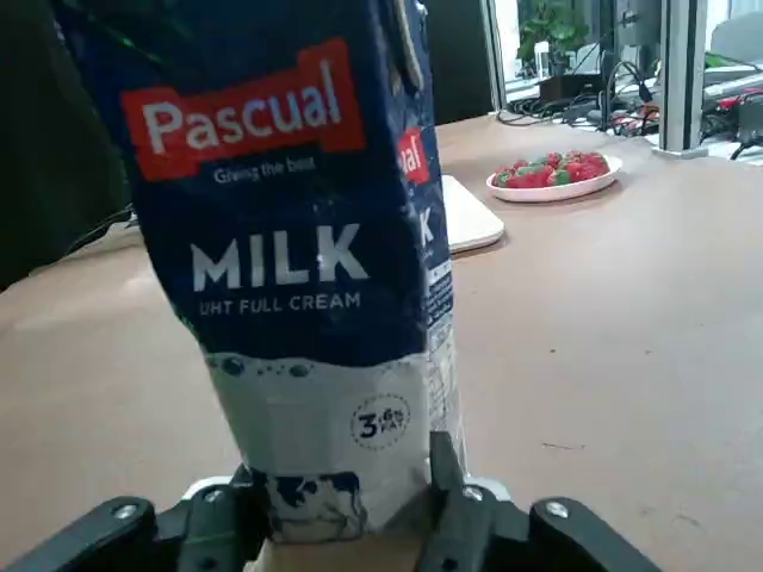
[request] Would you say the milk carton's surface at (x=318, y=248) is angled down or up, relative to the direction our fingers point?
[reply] down
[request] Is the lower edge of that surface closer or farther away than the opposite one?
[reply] farther away
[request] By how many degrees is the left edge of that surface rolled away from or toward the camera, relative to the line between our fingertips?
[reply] 0°
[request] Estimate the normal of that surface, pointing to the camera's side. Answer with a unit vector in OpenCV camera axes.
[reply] x=0.00, y=0.31, z=-0.95
